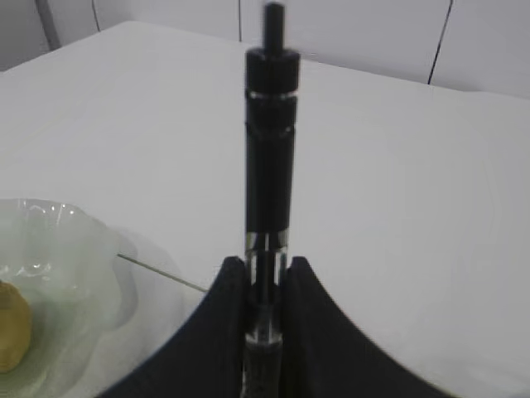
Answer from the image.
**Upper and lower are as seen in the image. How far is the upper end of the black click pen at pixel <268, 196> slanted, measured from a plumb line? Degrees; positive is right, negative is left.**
0

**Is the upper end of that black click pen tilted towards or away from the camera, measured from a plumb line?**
away from the camera

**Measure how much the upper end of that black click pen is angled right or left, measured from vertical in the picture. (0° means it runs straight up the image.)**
right by 2 deg

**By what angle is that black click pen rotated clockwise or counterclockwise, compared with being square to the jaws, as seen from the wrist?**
clockwise by 1 deg

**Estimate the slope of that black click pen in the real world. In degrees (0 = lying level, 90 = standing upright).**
78 deg

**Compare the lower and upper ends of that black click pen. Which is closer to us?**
the upper end

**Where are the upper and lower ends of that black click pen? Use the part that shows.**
<275, 2> and <261, 397>

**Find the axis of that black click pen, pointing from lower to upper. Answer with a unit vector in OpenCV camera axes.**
(0.03, -0.88, -0.48)

